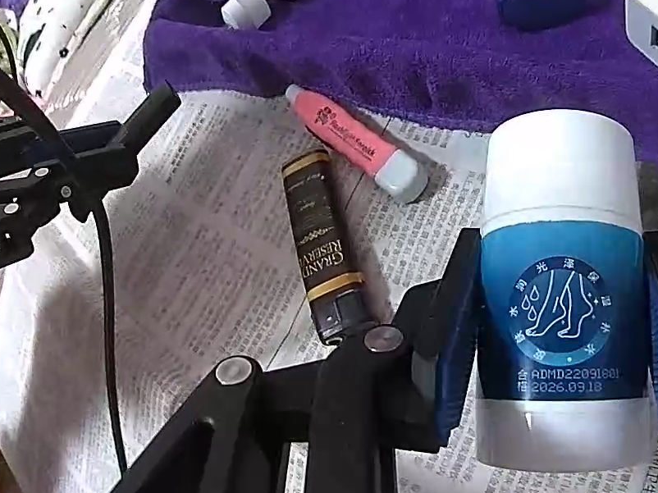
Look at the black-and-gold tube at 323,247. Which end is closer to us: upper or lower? the lower end
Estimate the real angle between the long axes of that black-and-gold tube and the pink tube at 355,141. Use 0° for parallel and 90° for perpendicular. 28 degrees
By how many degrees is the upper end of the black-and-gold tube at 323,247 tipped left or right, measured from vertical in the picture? left by 15 degrees
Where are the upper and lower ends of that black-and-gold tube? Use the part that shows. 300,153 and 351,340
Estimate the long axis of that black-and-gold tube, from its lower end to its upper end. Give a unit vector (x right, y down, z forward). (-0.22, -0.83, 0.51)
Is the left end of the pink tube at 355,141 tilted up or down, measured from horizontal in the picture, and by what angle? up by 37 degrees
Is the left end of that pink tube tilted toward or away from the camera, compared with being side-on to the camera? away from the camera
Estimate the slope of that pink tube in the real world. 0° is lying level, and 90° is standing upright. 1 degree
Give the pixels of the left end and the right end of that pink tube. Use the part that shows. 288,89 and 424,192
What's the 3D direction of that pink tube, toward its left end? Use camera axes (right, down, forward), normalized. (-0.59, -0.54, 0.60)
